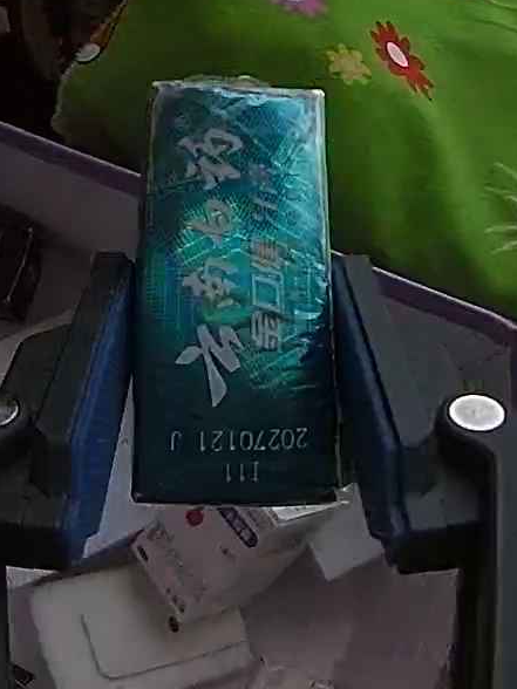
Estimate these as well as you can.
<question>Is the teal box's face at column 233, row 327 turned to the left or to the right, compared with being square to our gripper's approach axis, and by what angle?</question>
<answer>3° to the right</answer>
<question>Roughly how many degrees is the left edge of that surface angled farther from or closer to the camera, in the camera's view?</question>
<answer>3° closer to the camera</answer>
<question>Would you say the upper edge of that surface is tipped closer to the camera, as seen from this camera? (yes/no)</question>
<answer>No</answer>
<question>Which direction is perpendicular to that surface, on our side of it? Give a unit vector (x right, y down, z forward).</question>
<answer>x=0.09, y=-0.12, z=-0.99</answer>
